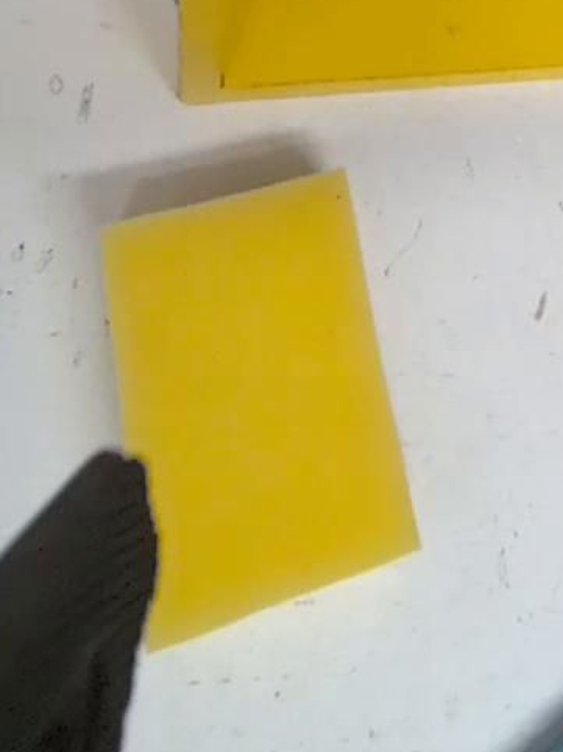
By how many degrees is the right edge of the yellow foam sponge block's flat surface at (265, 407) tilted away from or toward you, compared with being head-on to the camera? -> Away from me by 4°
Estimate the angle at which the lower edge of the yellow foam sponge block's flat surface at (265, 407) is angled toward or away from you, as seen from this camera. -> Toward me by 4°
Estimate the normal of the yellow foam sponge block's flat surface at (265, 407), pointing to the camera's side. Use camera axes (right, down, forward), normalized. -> [0.09, -0.10, -0.99]
